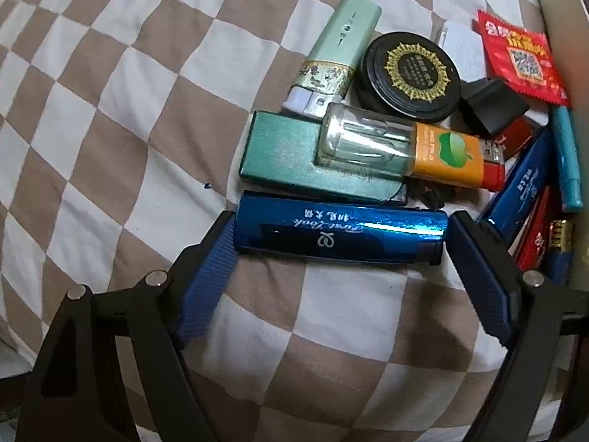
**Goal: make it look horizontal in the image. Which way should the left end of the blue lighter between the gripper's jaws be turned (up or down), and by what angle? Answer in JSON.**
{"turn": "down", "degrees": 5}

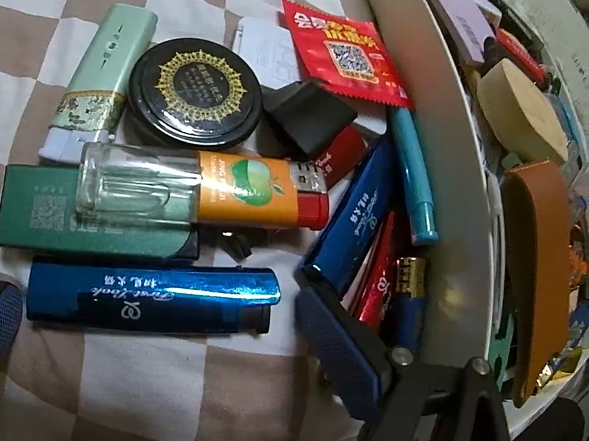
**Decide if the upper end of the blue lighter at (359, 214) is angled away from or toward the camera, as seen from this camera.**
away

